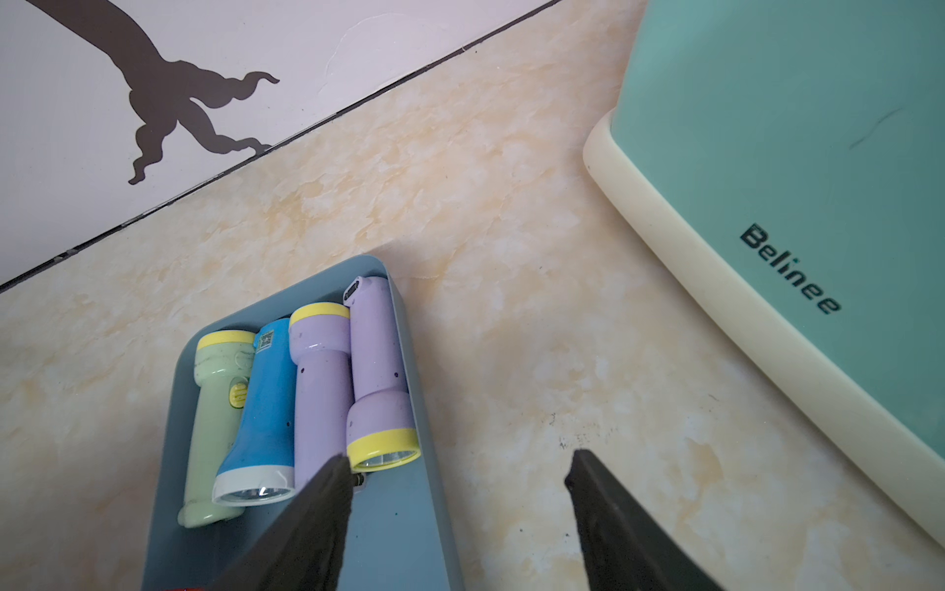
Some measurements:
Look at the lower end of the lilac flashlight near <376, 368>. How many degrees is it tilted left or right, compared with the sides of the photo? right by 5 degrees
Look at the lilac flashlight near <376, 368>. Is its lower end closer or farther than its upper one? closer
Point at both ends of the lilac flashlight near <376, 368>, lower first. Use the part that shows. <385, 469> and <368, 276>
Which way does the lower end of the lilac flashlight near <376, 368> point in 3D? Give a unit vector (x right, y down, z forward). x=0.26, y=0.79, z=-0.56
